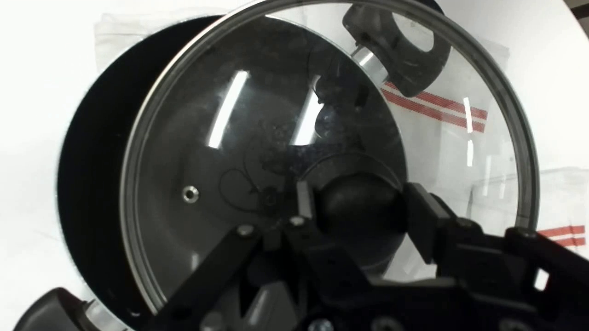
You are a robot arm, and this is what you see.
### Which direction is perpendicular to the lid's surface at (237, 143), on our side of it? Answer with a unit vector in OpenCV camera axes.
(0.07, 0.03, -1.00)

